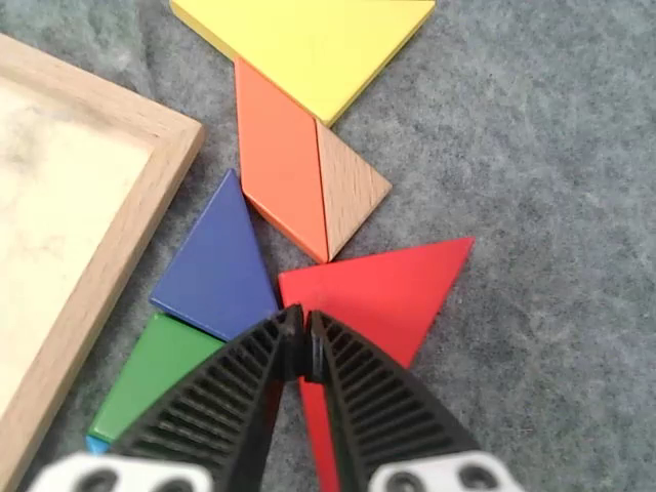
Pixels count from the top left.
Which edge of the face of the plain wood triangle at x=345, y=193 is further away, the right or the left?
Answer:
Right.
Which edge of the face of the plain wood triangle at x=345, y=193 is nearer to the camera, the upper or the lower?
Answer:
Lower.
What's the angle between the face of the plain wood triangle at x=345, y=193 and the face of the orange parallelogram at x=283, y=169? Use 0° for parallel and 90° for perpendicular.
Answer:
1 deg.
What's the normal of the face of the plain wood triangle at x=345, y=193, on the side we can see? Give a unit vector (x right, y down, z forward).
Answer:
(0.21, -0.22, -0.95)
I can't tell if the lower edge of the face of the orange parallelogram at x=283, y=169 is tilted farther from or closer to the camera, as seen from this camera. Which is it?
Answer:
Closer.
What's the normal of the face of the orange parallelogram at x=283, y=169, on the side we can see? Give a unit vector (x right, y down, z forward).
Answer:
(0.19, -0.21, -0.96)
